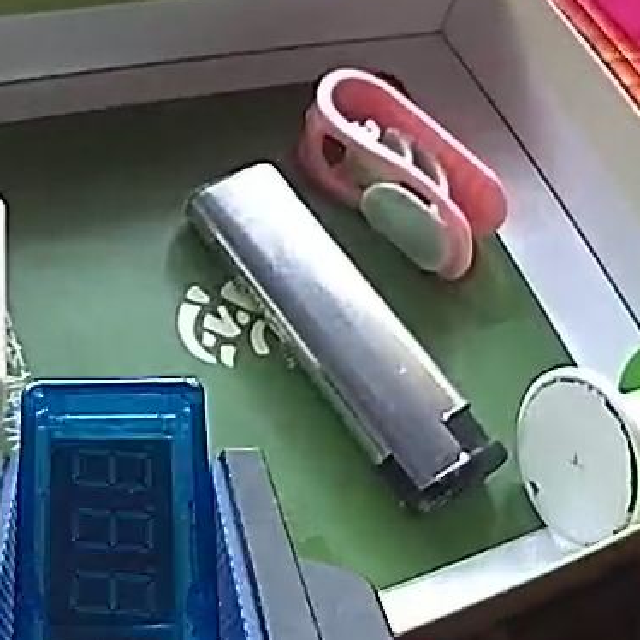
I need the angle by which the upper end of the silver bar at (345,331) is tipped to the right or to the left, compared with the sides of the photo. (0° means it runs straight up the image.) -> 36 deg left
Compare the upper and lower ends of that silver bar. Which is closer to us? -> lower
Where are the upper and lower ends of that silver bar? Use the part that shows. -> (226,169) and (462,494)
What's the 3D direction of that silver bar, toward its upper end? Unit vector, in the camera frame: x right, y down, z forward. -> x=-0.55, y=-0.76, z=0.34
